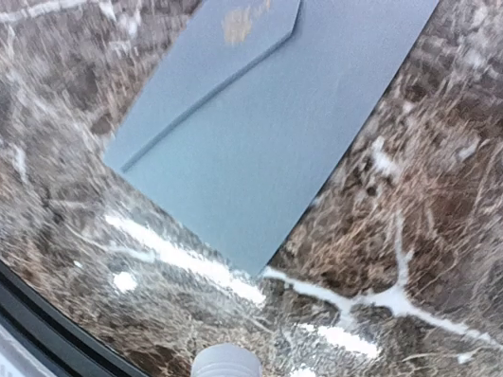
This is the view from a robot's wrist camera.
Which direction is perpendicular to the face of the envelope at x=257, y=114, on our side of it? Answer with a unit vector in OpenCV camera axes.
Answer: (-0.20, -0.02, -0.98)
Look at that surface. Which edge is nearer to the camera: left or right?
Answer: right
